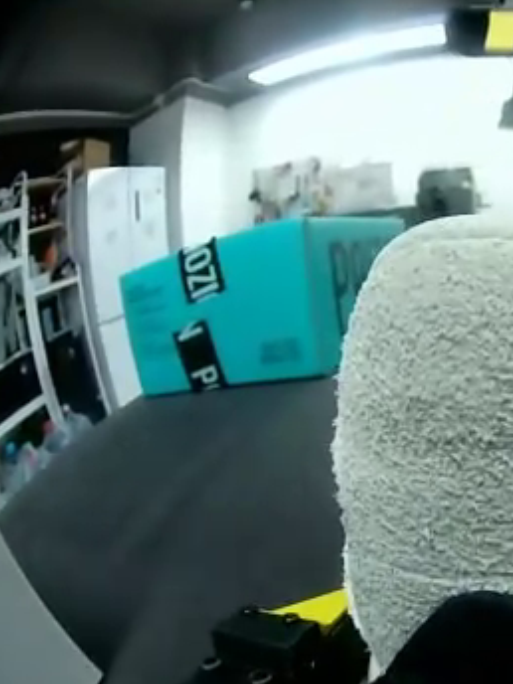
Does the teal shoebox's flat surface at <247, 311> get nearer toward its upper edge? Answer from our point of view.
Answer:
Yes
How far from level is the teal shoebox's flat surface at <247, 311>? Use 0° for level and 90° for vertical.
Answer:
90°
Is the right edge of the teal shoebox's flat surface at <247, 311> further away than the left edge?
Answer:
No
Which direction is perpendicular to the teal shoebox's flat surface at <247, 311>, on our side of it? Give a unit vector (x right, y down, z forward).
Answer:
[-0.51, 0.27, -0.82]
